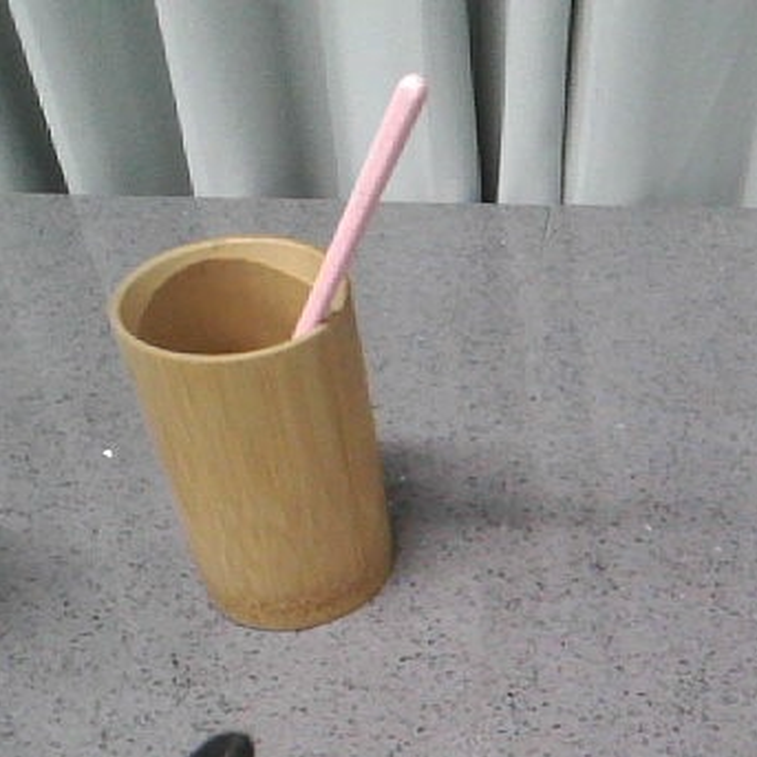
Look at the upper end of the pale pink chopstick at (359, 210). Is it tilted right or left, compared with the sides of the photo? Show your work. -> Ends: upper (418, 75); lower (301, 339)
Result: Right
